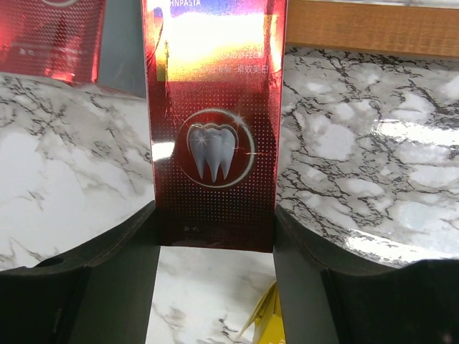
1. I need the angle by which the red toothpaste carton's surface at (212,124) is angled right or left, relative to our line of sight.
Left by 9°.
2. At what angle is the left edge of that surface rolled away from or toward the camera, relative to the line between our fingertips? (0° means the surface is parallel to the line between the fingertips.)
Away by 5°.
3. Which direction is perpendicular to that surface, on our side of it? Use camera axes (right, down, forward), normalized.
[-0.10, 0.27, -0.96]
